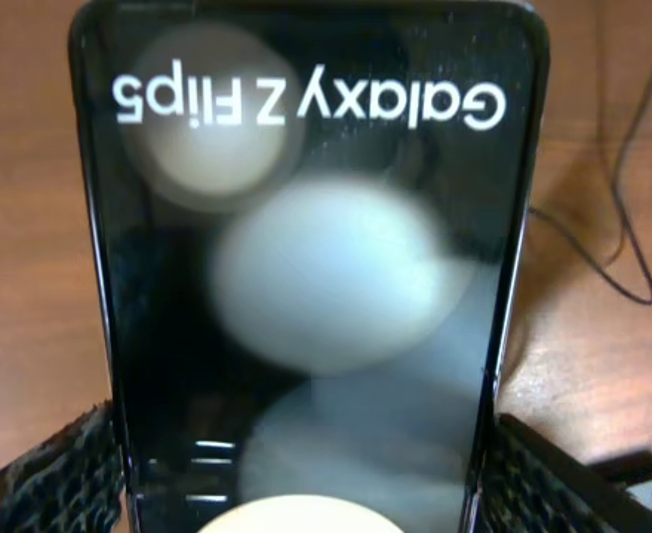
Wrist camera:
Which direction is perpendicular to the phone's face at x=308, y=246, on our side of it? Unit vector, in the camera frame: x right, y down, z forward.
(0.02, 0.31, -0.95)
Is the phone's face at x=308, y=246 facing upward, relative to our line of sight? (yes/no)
no
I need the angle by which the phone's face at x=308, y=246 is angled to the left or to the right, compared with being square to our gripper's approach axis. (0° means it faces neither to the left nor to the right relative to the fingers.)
to the left by 1°
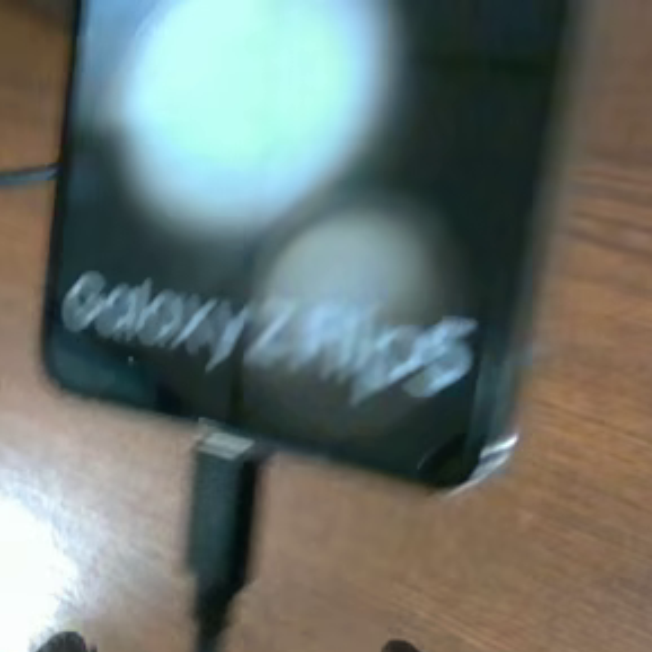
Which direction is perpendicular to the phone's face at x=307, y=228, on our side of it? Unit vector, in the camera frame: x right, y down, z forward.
(-0.39, -0.07, -0.92)
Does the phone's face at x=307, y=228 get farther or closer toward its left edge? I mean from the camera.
farther
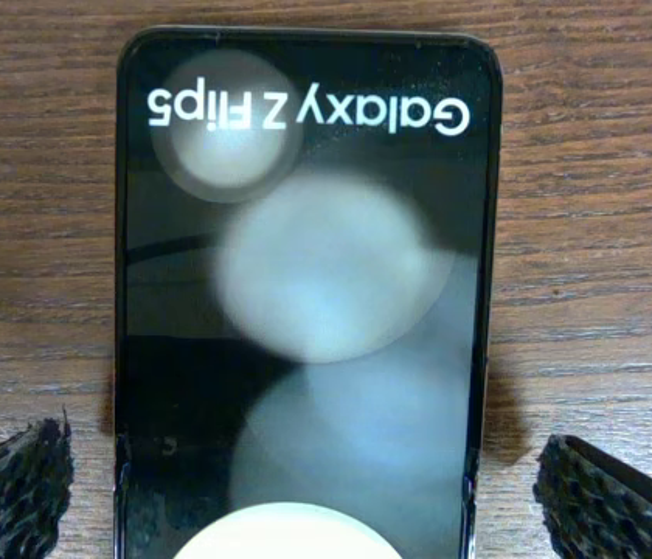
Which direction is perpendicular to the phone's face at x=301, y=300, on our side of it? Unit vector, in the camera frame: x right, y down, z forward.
(0.02, 0.08, -1.00)
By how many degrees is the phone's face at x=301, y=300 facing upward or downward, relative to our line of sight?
downward by 7°
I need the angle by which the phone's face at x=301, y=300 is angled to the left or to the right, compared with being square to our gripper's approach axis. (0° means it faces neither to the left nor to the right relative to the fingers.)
0°
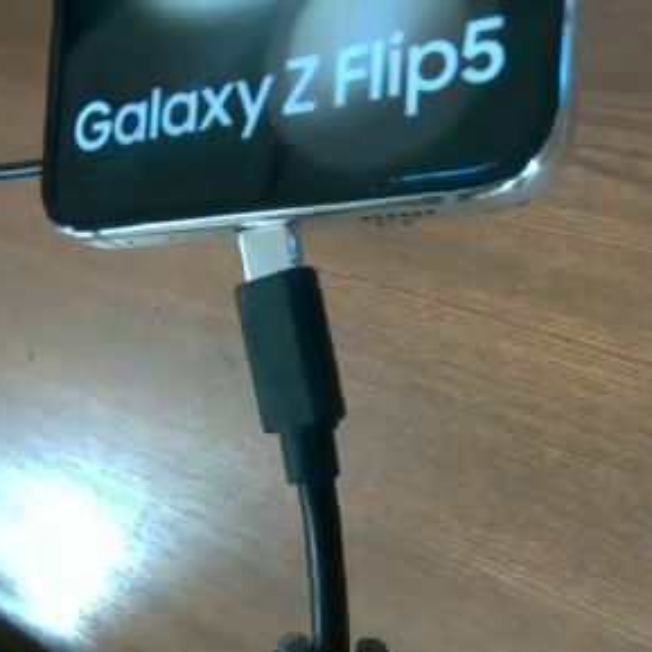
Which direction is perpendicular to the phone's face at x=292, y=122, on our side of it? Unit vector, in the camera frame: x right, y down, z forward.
(-0.40, -0.13, -0.91)
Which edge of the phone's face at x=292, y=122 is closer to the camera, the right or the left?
the right edge
